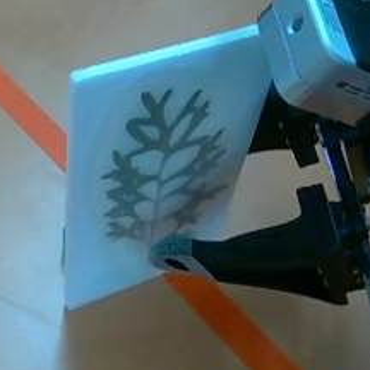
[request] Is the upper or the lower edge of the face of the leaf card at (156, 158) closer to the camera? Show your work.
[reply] Normal (right, down, forward): (0.43, 0.71, -0.55)
Result: Upper
